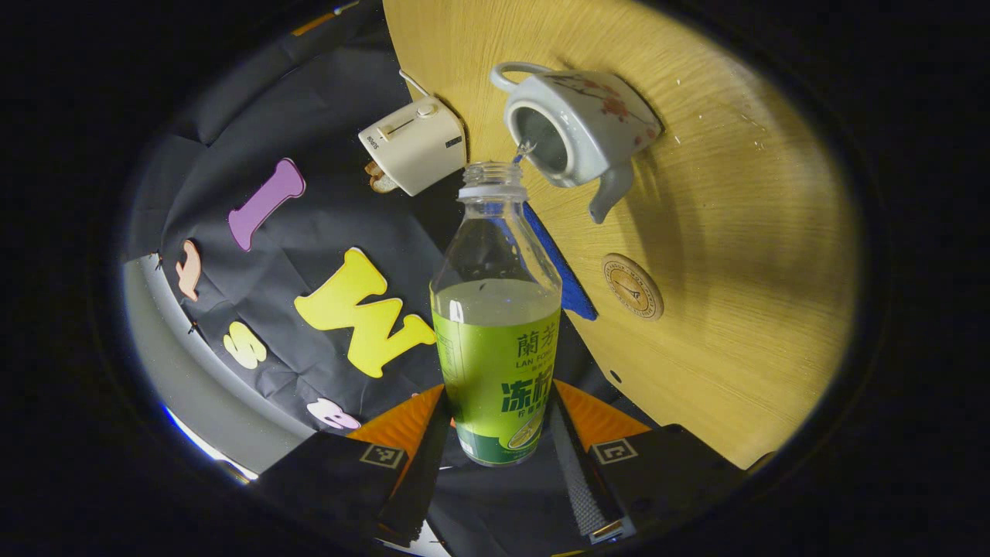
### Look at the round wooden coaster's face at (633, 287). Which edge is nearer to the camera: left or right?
The right edge.

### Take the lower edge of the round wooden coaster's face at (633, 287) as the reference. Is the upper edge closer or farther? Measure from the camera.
Closer.

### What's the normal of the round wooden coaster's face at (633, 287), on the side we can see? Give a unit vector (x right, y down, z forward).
x=-0.80, y=0.60, z=-0.04

